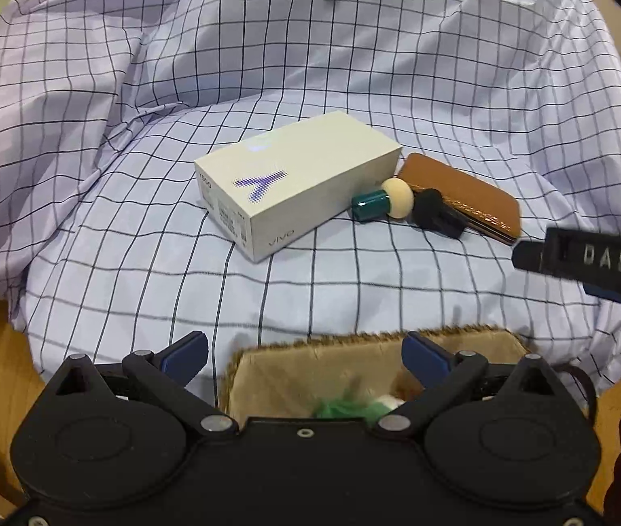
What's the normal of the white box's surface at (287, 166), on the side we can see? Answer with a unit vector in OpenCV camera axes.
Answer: x=0.10, y=-0.59, z=-0.80
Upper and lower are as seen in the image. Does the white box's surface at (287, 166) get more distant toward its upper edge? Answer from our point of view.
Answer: Yep
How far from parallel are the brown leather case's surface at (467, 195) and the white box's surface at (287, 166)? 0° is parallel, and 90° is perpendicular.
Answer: 3 degrees
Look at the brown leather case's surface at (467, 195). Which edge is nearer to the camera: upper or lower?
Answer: Lower
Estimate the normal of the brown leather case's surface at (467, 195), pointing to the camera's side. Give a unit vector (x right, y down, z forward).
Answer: x=0.04, y=-0.58, z=-0.81
